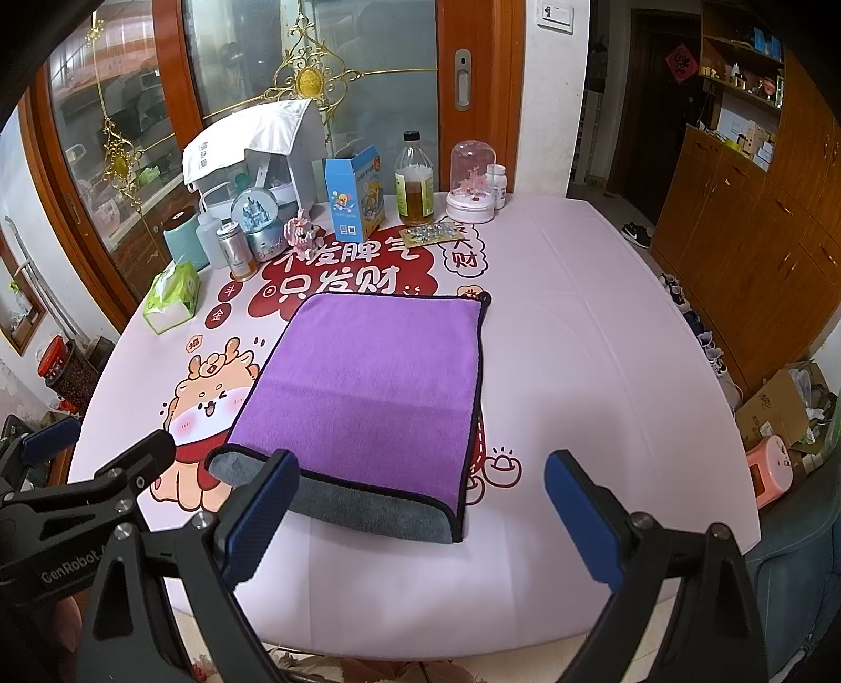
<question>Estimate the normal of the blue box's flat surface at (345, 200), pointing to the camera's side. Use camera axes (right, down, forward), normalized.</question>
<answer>(-0.27, 0.73, -0.62)</answer>
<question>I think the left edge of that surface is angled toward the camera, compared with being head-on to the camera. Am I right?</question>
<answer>No.</answer>
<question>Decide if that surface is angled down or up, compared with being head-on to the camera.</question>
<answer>Down.</answer>
